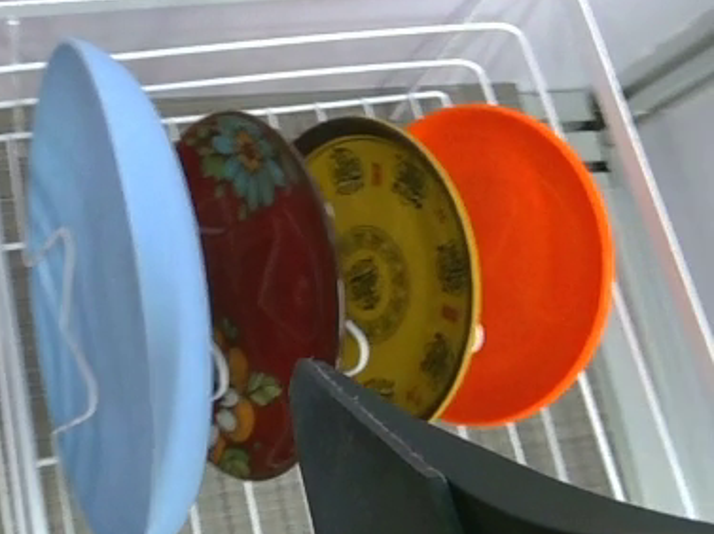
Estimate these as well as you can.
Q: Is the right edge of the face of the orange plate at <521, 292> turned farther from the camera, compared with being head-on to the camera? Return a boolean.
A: false
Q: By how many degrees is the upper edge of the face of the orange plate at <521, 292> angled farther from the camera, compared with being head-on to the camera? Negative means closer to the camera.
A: 3
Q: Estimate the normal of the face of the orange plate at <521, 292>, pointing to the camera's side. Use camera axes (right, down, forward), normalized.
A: x=-0.73, y=-0.06, z=-0.68
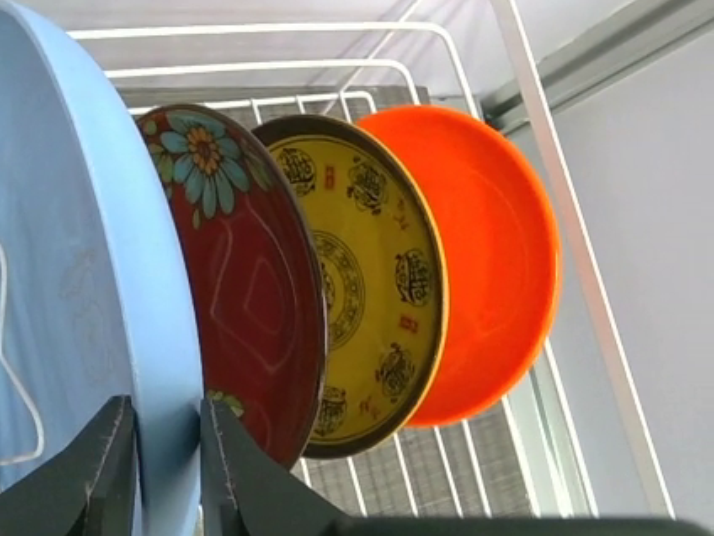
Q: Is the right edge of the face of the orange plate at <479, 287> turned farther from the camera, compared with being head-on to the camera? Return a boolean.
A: false
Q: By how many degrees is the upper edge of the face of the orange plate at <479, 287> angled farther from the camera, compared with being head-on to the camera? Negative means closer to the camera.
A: 0
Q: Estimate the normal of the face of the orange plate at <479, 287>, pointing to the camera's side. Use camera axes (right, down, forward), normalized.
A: x=-0.61, y=-0.02, z=-0.79
